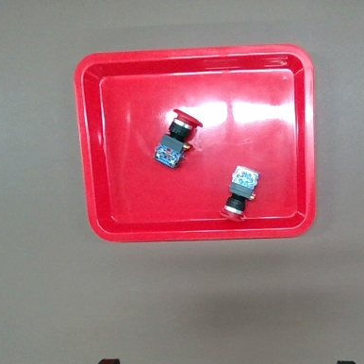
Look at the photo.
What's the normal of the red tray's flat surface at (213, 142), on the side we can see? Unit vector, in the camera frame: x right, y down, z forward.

[-0.22, 0.04, -0.98]

